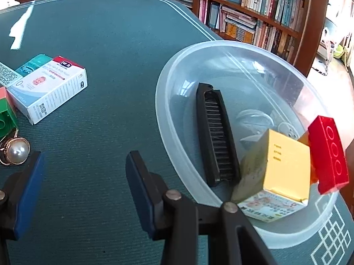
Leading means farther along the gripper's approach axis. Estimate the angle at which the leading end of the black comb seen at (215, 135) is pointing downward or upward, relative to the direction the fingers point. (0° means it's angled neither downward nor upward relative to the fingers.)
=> Up by 34°
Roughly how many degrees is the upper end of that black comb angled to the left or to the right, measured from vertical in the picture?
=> Left by 11°
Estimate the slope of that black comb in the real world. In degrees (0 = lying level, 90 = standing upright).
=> 2°
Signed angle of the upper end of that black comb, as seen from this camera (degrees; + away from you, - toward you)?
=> 34
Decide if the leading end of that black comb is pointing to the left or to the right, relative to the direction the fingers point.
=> Right
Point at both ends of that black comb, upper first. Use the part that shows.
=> (202, 82) and (223, 188)
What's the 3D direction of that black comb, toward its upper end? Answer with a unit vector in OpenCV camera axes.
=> [-0.08, -0.83, 0.56]
